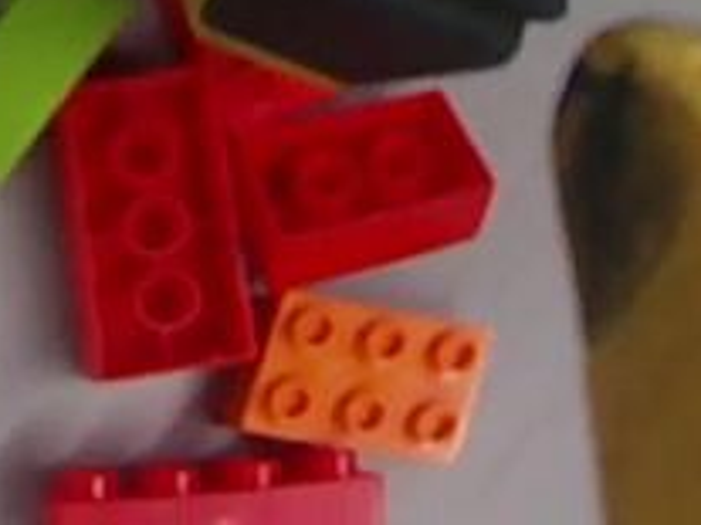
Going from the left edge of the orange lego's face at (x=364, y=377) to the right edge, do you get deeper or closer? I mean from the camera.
Deeper.
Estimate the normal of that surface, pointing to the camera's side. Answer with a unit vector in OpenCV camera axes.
(0.28, -0.05, -0.96)
